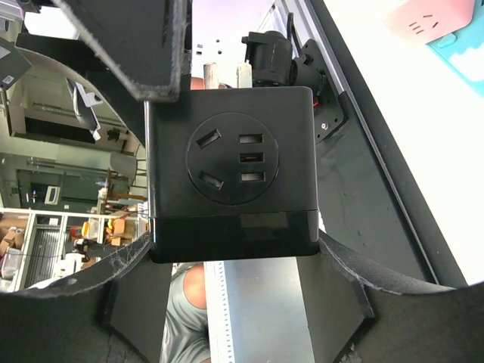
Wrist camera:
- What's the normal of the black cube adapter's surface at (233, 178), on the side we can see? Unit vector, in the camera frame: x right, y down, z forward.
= (0.07, 0.03, -1.00)
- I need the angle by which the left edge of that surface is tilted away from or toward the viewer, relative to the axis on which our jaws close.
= Toward the viewer by 3 degrees
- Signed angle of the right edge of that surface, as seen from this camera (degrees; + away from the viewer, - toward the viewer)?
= 2
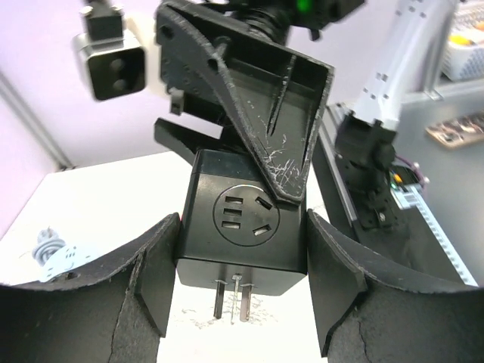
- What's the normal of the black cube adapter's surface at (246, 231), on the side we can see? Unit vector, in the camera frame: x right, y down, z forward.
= (0.09, -0.51, -0.85)
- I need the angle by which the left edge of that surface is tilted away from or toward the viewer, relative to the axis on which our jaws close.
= Toward the viewer by 6 degrees
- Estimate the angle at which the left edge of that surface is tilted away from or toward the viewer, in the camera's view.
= Toward the viewer by 6 degrees
